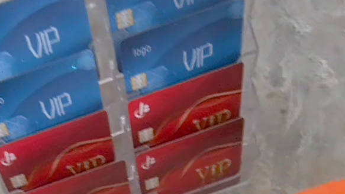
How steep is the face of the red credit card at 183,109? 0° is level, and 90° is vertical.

58°

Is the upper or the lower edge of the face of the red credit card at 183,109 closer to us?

Upper

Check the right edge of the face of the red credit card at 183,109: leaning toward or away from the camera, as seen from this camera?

Away

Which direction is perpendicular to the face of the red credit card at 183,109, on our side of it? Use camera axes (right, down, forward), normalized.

(0.35, 0.37, -0.86)

